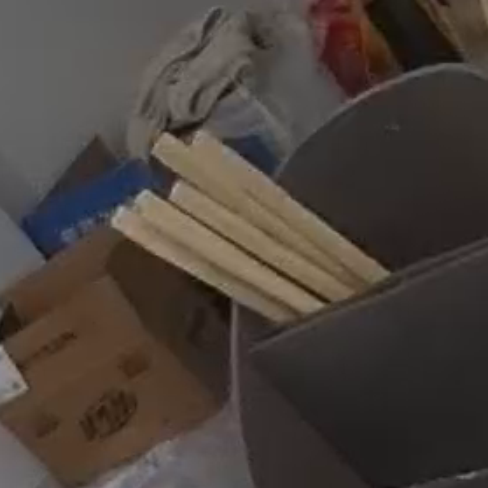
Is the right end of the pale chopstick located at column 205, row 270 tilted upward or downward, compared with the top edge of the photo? Down
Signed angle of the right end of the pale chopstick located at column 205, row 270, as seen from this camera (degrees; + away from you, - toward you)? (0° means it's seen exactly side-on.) -4
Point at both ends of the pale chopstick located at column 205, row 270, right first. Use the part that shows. column 298, row 323 and column 113, row 216
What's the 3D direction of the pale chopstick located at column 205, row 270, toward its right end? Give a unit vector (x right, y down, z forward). [0.87, 0.50, -0.05]
